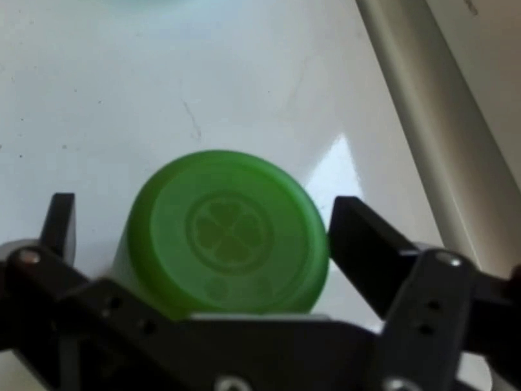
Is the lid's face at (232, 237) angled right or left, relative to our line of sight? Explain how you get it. Normal (right, down, forward): [0.25, -0.41, -0.88]
Result: Right
